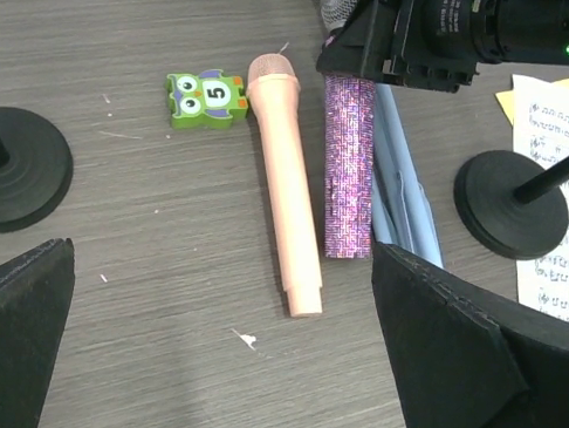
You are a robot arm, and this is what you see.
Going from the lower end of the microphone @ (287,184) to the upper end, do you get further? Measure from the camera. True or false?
true
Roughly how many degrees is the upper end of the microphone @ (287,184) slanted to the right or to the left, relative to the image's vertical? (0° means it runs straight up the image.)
8° left
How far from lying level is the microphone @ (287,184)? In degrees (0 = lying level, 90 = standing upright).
5°
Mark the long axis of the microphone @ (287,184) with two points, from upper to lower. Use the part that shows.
(268,54) and (307,315)
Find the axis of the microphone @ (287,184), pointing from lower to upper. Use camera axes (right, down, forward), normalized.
(-0.13, -0.95, 0.27)
